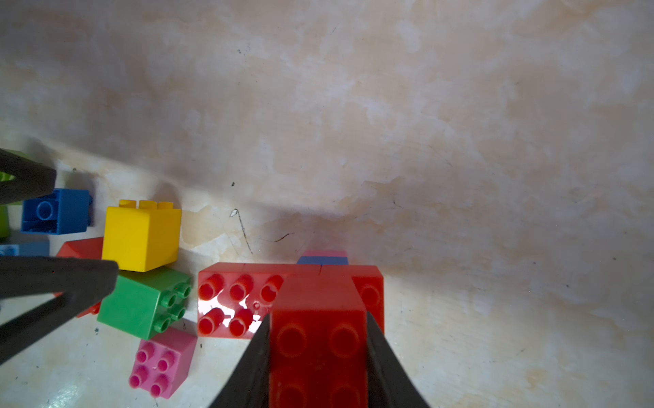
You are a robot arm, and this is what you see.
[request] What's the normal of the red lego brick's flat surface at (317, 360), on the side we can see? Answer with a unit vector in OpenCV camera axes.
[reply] (-0.02, -0.11, -0.99)
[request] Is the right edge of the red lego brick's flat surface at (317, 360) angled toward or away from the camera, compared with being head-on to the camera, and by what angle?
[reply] toward the camera by 4°
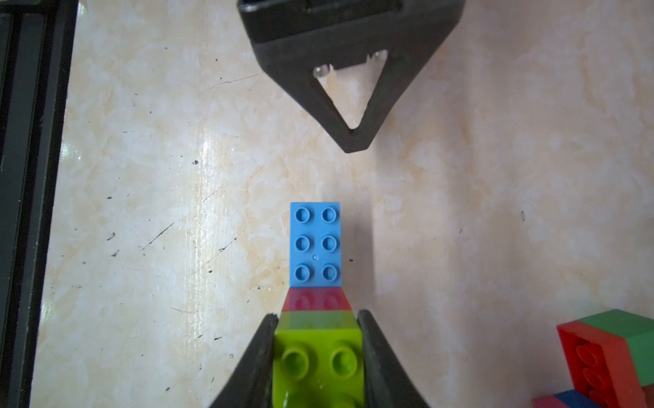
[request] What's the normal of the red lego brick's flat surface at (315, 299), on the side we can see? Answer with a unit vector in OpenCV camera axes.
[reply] (-0.02, -1.00, 0.07)
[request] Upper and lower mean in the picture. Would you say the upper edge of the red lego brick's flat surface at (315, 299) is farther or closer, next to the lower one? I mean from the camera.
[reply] farther
